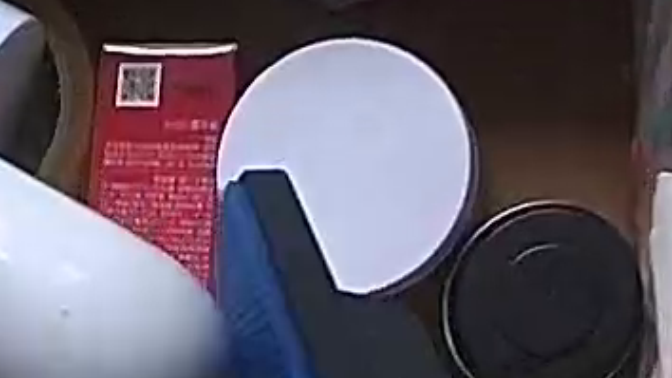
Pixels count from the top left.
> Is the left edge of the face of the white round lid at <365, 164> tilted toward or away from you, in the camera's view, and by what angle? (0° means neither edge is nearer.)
9 deg away from me.
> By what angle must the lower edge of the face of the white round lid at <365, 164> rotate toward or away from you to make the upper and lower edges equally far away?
Turn it 9 deg away from me.
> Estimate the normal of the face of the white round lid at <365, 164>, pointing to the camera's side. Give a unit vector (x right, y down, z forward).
[-0.18, -0.14, -0.97]
